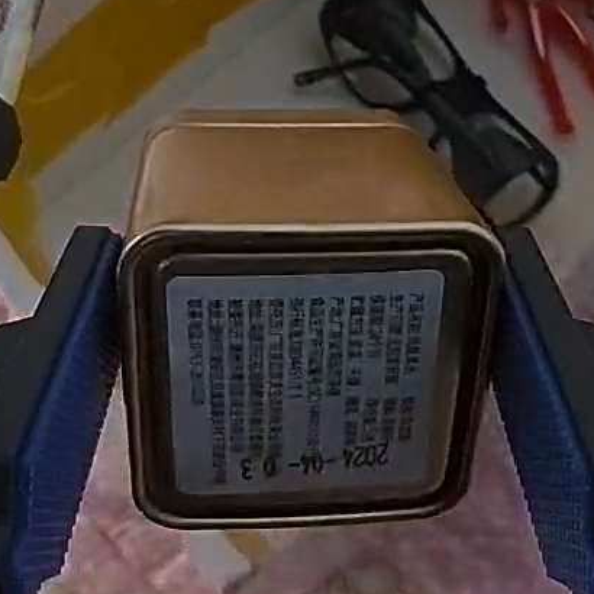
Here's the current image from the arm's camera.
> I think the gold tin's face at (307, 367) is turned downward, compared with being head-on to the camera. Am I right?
yep
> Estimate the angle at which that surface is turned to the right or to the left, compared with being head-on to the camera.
6° to the right
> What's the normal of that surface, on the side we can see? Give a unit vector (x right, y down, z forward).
(0.08, 0.43, -0.90)
